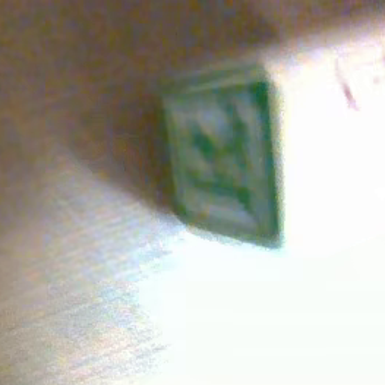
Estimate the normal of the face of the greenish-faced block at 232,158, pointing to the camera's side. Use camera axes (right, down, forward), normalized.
(-0.82, 0.26, -0.51)
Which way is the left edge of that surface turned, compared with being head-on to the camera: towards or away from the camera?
Away from the camera.
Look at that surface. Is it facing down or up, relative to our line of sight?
Down.
